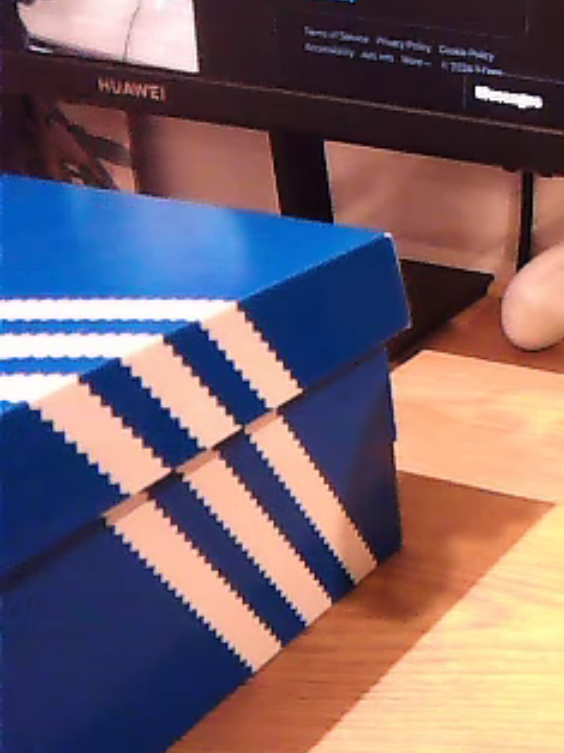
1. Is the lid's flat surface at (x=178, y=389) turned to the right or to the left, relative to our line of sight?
Right.
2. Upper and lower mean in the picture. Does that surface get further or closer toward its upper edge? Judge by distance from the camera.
Closer.
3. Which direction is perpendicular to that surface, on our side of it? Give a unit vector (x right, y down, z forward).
(0.79, 0.11, -0.61)
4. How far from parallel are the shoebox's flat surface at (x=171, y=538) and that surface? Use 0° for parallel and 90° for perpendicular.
7°.
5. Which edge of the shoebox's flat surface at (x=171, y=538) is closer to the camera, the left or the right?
Left.
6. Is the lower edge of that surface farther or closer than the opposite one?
Farther.
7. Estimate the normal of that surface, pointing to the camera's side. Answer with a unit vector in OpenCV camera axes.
(0.80, 0.23, -0.56)
